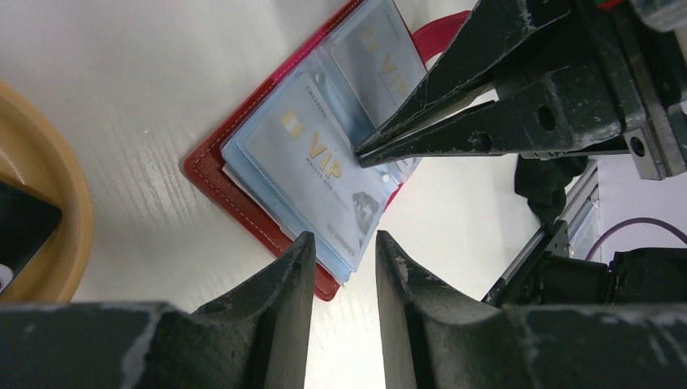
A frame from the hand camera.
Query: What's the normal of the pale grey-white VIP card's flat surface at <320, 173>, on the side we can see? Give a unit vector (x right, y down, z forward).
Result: (0.70, -0.01, -0.71)
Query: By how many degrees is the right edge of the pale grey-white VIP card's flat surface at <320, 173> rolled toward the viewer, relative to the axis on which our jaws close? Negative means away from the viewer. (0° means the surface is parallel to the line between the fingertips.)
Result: -46
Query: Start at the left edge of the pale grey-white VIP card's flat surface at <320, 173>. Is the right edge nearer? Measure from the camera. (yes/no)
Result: no
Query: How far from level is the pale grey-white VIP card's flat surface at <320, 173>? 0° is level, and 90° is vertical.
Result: 4°
